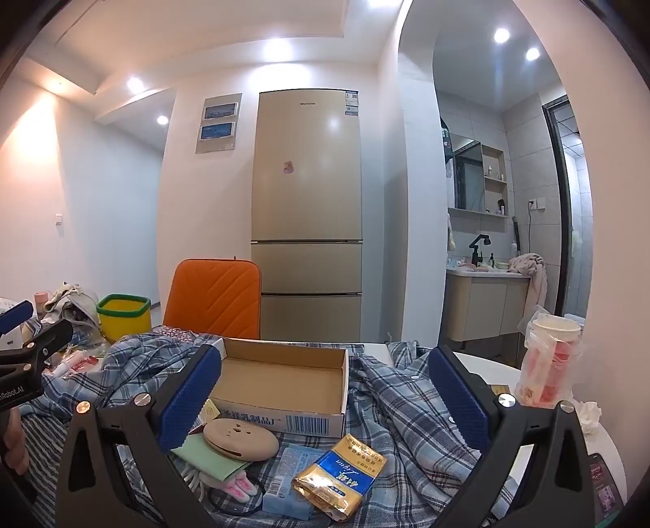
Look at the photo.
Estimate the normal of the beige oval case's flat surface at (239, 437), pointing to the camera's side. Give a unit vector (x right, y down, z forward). [0.19, -0.95, 0.26]
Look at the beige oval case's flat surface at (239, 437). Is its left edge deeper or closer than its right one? Closer
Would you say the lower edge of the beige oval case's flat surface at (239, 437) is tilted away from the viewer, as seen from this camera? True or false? False
